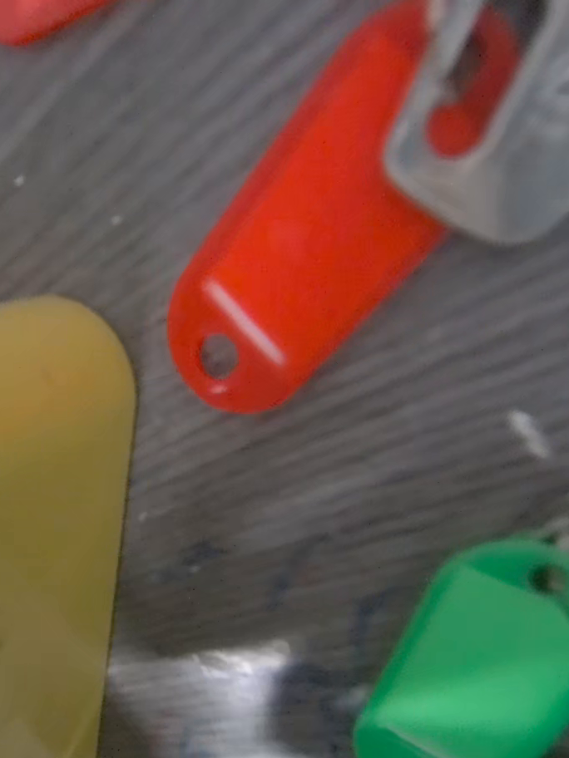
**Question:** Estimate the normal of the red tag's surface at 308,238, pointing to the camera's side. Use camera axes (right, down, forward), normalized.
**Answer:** x=-0.24, y=0.20, z=-0.95

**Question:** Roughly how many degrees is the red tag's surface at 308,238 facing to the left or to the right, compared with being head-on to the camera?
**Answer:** Left by 12 degrees.

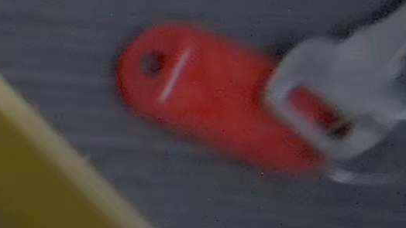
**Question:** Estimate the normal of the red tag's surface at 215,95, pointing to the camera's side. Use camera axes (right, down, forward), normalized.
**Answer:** x=0.58, y=-0.02, z=-0.81

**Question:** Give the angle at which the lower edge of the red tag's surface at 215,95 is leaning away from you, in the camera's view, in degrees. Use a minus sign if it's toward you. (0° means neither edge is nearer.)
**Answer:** -3

